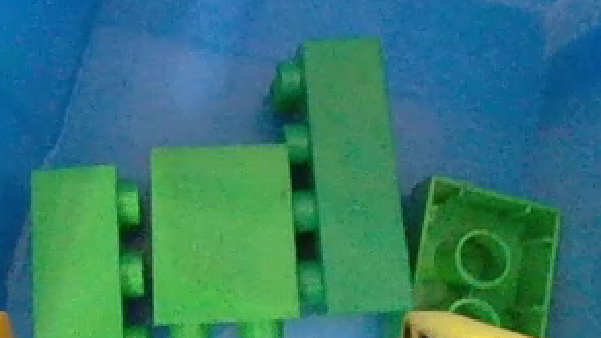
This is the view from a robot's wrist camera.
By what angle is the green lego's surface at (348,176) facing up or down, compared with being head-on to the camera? up by 12 degrees
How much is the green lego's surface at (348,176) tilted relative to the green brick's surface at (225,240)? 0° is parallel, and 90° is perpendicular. 1 degree
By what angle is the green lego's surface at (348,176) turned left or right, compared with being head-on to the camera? right by 11 degrees
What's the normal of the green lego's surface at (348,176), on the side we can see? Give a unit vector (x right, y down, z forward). x=0.14, y=-0.21, z=-0.97
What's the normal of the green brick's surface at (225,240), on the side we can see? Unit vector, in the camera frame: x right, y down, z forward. x=0.15, y=-0.19, z=-0.97
